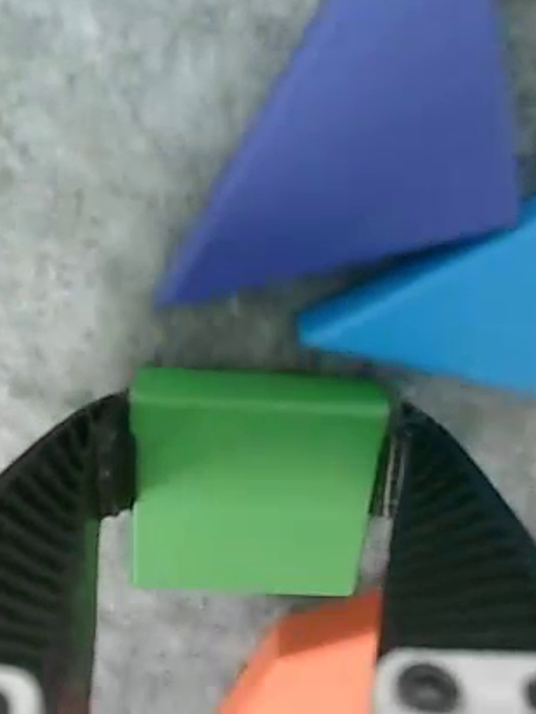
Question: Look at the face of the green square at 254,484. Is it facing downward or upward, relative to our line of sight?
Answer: Downward

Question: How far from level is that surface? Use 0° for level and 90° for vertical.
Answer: 0°

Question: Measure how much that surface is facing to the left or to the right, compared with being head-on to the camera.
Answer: 1° to the left

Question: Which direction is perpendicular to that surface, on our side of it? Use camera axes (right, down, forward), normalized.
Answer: (0.01, 0.50, -0.87)

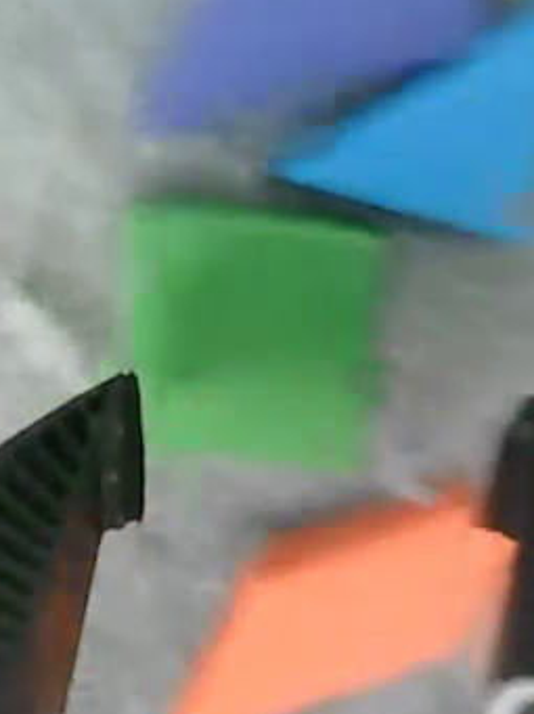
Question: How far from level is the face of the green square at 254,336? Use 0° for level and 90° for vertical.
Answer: 2°

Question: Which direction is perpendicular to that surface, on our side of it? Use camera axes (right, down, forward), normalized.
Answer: (0.05, 0.37, -0.93)

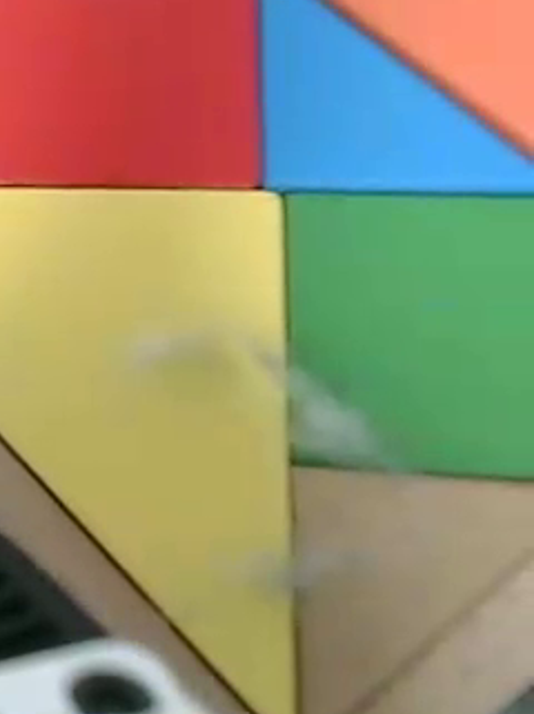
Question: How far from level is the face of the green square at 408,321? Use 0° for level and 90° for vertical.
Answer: 1°

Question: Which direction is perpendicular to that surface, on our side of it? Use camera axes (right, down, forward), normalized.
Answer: (0.20, -0.09, -0.98)

